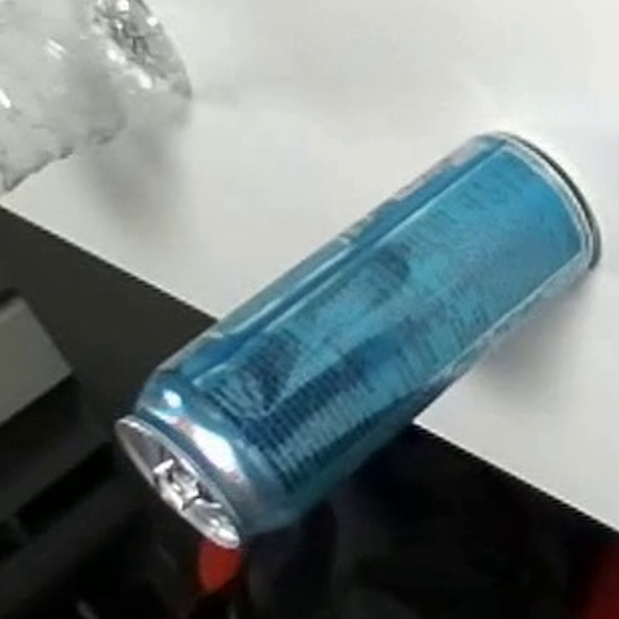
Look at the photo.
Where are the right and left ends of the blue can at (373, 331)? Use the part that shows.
(558, 169) and (172, 507)
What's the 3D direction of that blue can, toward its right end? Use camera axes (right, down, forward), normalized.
x=0.71, y=-0.64, z=0.30
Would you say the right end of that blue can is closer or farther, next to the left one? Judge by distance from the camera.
farther
